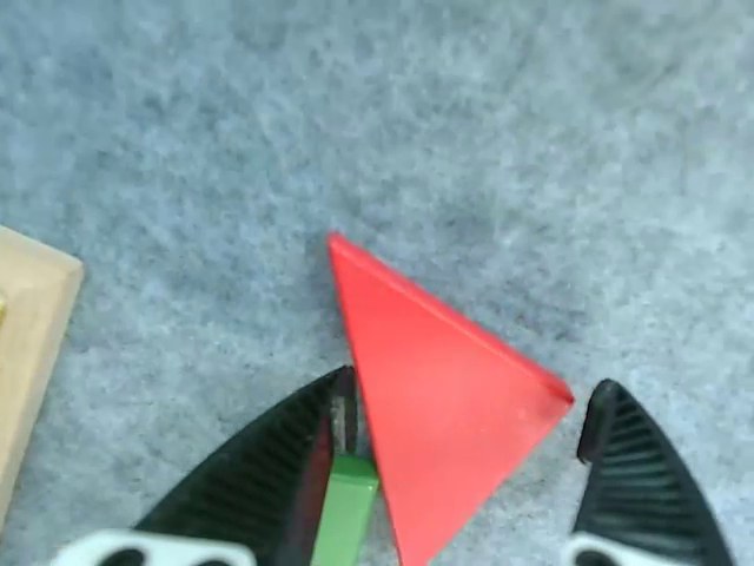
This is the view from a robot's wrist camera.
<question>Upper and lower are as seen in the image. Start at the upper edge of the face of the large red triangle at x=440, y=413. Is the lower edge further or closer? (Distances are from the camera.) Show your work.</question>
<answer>Normal (right, down, forward): x=-0.05, y=0.31, z=-0.95
Result: Further.</answer>
